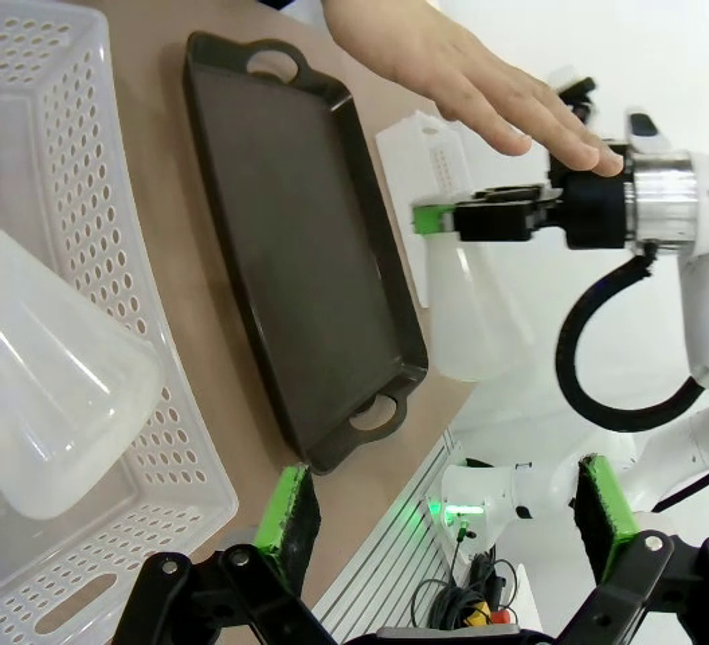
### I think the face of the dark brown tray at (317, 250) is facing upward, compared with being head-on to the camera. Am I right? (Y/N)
Y

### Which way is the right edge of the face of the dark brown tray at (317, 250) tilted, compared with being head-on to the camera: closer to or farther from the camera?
Farther

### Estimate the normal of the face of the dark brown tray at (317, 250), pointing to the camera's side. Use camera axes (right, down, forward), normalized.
x=0.83, y=-0.20, z=-0.52

